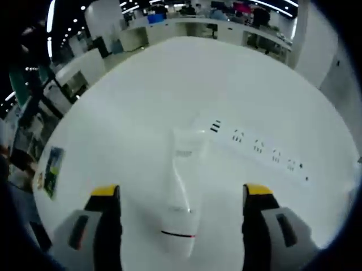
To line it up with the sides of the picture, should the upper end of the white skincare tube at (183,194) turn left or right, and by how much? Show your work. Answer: Ends: upper (188,129); lower (176,256)
Result: turn it left by 6°
